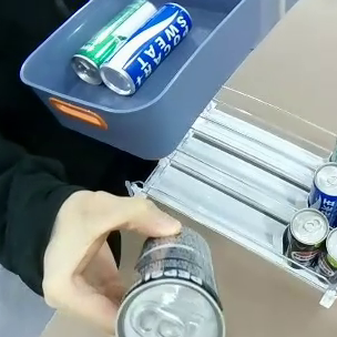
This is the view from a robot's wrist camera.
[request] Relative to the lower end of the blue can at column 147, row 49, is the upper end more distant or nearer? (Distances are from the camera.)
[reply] More distant.
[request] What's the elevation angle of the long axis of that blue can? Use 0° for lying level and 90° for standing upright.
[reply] 2 degrees.
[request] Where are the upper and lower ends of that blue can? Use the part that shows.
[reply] column 186, row 11 and column 109, row 88
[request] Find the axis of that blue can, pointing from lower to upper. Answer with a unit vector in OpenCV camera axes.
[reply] x=0.55, y=-0.75, z=0.37
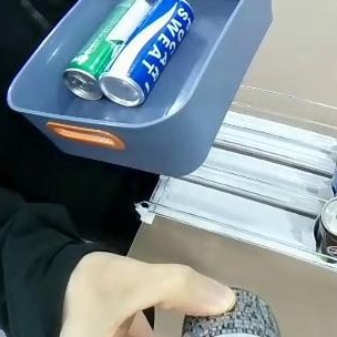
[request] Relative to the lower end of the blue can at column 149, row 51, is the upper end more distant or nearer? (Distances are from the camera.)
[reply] More distant.
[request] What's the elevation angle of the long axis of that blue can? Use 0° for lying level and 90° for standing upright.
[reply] 2 degrees.
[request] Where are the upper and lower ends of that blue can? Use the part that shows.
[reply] column 186, row 1 and column 115, row 102
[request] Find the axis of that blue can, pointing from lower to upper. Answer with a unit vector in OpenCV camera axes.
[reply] x=0.42, y=-0.82, z=0.38
